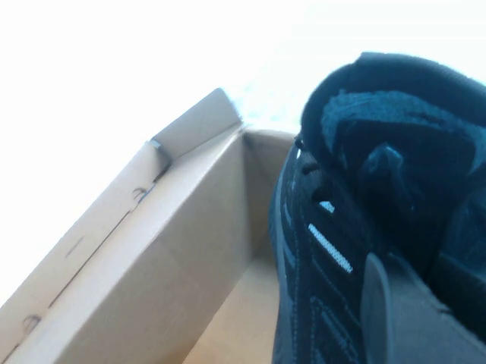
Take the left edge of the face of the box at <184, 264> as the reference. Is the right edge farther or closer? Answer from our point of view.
Farther.
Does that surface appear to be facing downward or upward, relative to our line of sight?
Down.
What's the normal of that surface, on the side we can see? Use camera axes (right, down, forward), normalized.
(0.73, 0.20, -0.65)
